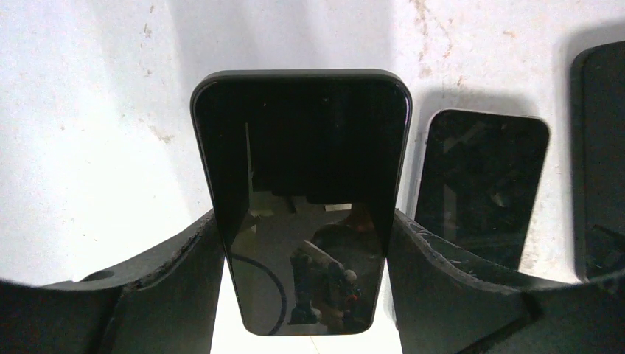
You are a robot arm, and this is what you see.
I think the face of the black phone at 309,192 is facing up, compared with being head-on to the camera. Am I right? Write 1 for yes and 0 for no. 0
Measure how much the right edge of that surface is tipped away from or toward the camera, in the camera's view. 0 degrees
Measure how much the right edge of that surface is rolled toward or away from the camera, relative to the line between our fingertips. 0 degrees
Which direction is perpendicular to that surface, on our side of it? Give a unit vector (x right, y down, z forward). x=0.00, y=0.53, z=-0.85
